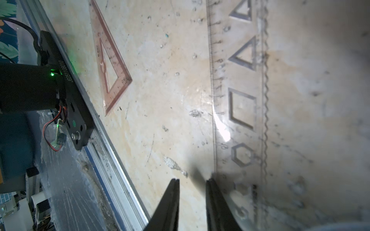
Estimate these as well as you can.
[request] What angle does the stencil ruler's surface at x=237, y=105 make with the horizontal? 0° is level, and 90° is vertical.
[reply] 0 degrees
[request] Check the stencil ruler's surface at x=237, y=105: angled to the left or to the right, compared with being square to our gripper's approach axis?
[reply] left
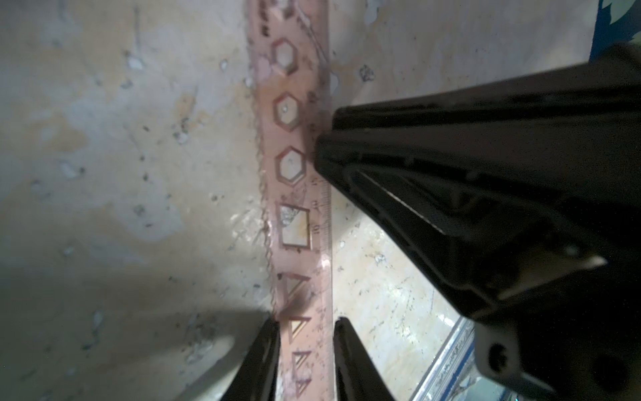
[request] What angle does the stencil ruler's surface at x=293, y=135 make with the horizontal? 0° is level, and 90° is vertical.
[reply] 0 degrees
